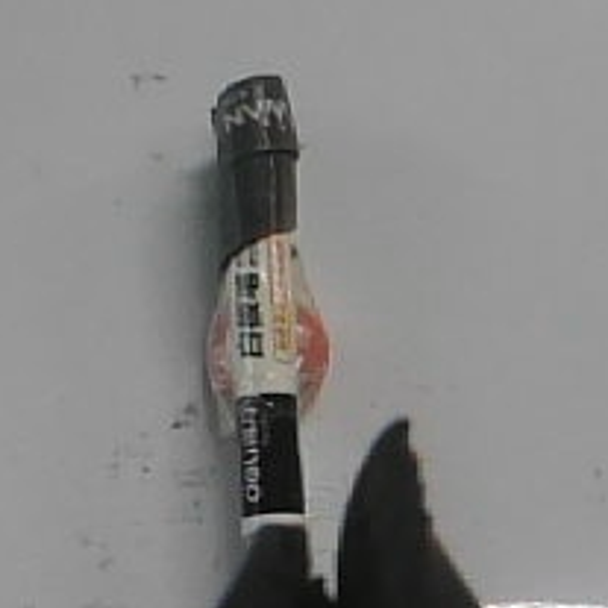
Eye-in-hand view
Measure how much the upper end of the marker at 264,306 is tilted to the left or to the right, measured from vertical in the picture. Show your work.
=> Ends: upper 254,78; lower 273,534
Result: 2 degrees left
